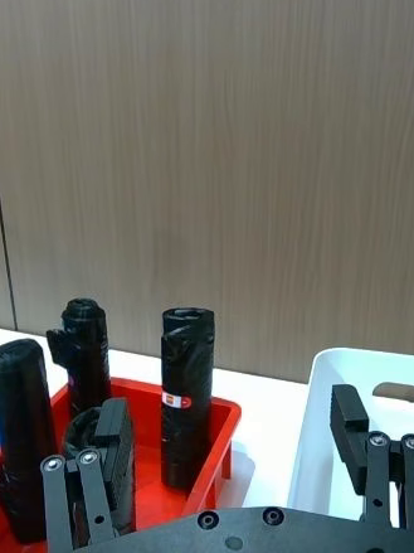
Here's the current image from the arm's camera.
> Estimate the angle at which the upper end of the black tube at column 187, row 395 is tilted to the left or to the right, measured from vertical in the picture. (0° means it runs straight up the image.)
Right by 3 deg
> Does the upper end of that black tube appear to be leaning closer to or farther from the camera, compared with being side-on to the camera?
Closer
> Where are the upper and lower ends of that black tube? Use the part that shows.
column 192, row 308 and column 182, row 489
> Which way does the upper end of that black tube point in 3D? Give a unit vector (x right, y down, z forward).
(0.05, -0.98, -0.21)
